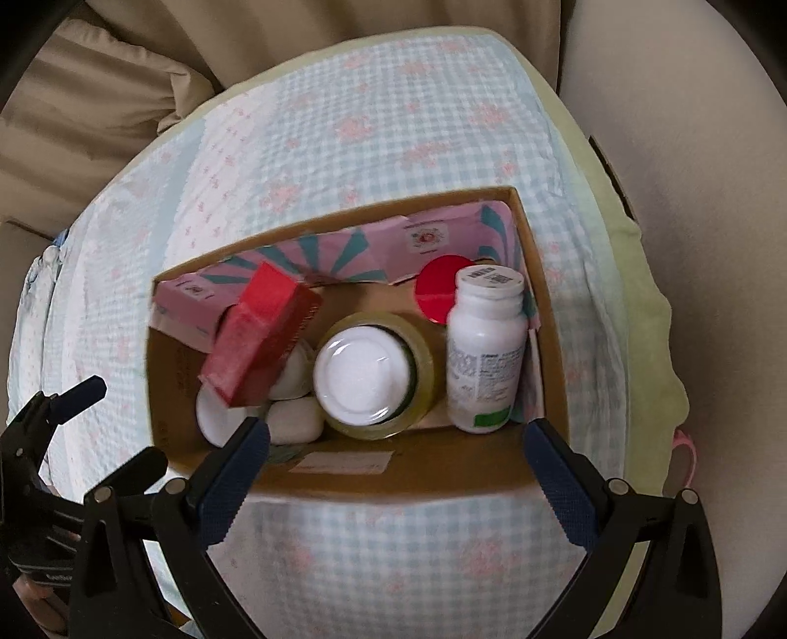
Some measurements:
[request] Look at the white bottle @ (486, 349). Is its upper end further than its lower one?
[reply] Nope
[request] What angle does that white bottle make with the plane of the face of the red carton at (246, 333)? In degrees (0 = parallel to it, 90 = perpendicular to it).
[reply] 32 deg
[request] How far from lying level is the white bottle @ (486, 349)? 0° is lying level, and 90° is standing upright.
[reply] 32 deg
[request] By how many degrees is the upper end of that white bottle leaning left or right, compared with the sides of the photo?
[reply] 5 deg right
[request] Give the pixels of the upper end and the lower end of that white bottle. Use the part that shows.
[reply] (491, 264) and (477, 434)
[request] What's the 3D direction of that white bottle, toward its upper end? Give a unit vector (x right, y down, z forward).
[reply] [-0.05, -0.94, -0.34]
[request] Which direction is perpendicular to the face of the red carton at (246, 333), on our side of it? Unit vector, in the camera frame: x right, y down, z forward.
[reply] [-0.20, -0.21, -0.96]
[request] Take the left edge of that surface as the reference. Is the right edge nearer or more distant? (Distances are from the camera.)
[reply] Nearer
